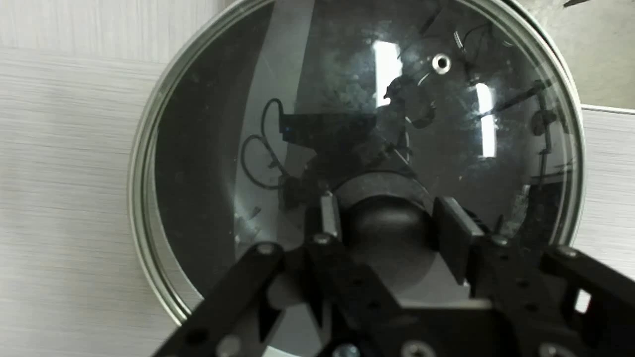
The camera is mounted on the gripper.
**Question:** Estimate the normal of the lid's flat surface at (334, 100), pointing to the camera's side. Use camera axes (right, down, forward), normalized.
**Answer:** x=0.06, y=0.20, z=-0.98

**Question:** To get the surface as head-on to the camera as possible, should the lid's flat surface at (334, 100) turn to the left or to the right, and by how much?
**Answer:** Turn it left by 6°.

